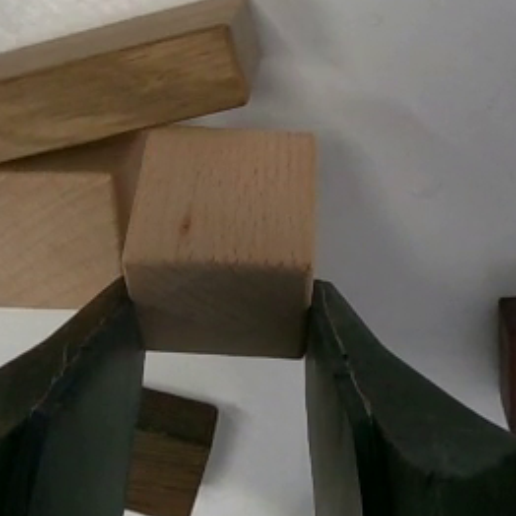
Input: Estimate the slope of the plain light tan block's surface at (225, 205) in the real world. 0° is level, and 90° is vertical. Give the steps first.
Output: Normal (right, down, forward): x=-0.04, y=-0.59, z=-0.81
Up: x=-0.09, y=0.51, z=-0.86
Result: 67°
